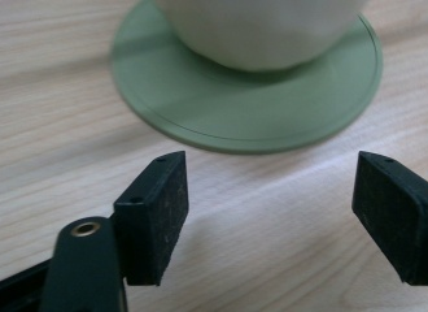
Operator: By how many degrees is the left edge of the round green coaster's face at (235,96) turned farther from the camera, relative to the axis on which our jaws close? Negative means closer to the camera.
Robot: -1
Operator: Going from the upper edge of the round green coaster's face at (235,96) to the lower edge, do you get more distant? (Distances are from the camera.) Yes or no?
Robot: no
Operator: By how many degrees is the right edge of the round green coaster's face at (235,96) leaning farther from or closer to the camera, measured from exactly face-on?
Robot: 0°
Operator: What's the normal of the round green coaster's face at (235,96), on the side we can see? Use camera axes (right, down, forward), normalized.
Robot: (-0.07, -0.50, -0.86)
